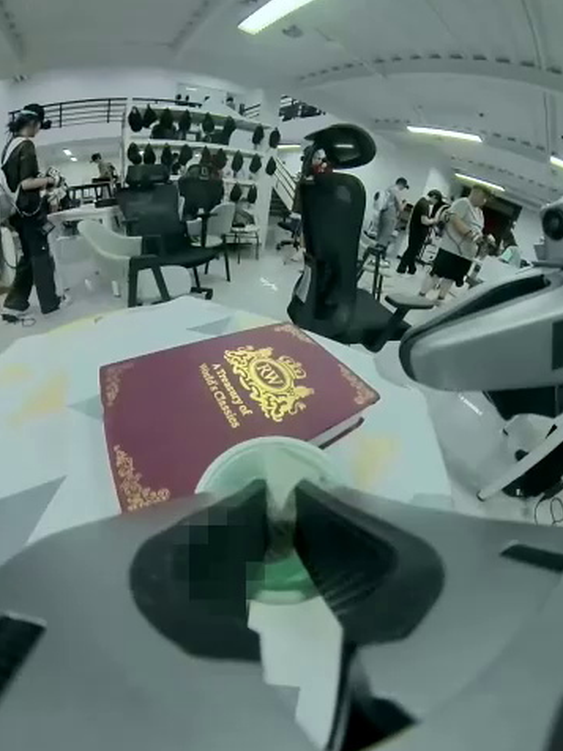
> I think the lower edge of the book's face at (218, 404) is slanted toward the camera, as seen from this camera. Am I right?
Yes.
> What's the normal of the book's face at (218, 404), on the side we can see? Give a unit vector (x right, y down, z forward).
[0.14, -0.74, -0.66]
